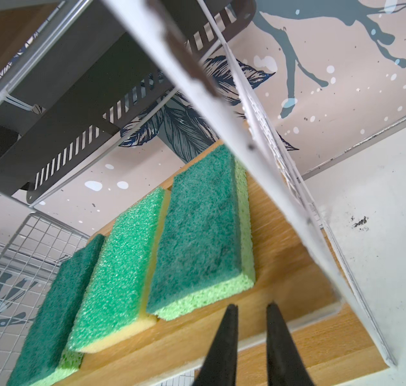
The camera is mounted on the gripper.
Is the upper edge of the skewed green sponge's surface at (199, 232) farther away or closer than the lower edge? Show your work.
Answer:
Normal (right, down, forward): [-0.66, -0.56, -0.51]
Result: farther away
